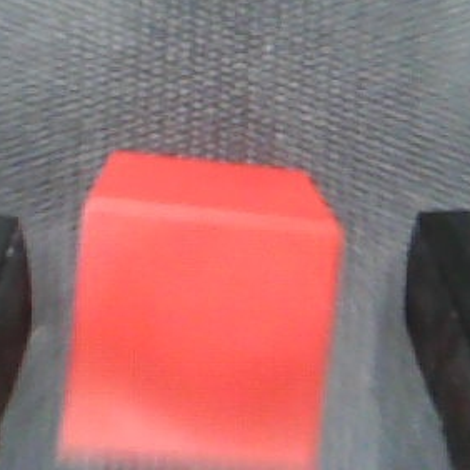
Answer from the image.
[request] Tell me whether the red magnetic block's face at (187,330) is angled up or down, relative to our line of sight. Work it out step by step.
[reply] Normal (right, down, forward): (0.02, 0.24, -0.97)
Result: Down.
